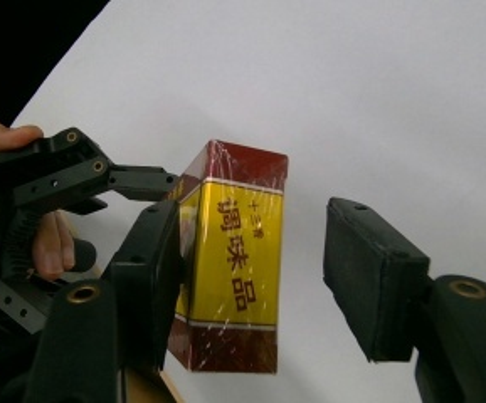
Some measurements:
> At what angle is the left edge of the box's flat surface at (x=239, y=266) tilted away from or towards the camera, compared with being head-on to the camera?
towards by 16°
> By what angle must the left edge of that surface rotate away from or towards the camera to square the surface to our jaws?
turn it away from the camera by 13°
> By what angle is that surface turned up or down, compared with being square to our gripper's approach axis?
up by 26°
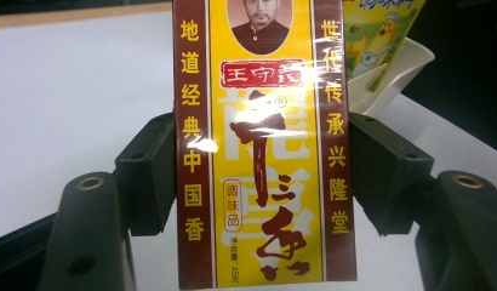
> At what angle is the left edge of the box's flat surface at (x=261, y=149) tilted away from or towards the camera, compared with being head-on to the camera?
towards by 7°
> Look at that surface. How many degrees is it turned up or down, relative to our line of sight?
up by 3°
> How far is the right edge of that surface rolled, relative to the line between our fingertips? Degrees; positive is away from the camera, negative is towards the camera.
3
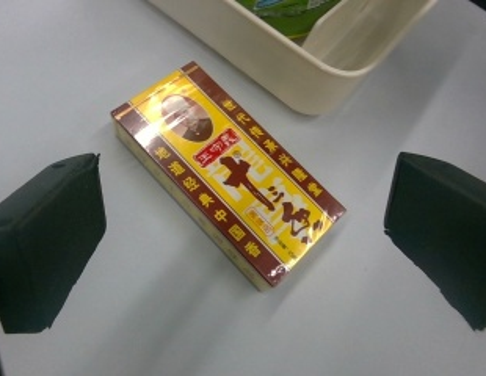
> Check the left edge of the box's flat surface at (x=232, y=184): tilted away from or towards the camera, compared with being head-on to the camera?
towards
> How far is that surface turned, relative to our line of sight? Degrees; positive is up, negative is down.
23
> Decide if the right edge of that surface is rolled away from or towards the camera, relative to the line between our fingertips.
away
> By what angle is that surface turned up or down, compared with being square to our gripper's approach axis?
up by 40°
